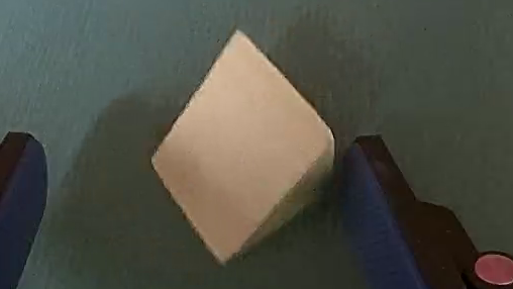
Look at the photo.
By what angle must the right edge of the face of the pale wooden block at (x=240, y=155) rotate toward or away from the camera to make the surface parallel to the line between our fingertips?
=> Turn it 43° away from the camera.
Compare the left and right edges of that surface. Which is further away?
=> Left.
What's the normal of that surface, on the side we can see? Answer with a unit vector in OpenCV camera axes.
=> [-0.60, 0.07, -0.79]
